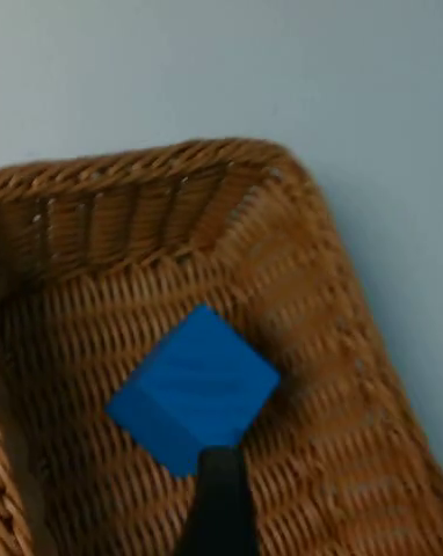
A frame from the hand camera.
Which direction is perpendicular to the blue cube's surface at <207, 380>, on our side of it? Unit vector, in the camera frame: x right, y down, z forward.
[0.37, -0.40, -0.84]
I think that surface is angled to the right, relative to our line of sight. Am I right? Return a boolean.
True
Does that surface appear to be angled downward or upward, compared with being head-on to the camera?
Up.
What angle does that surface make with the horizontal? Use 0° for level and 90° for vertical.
4°.
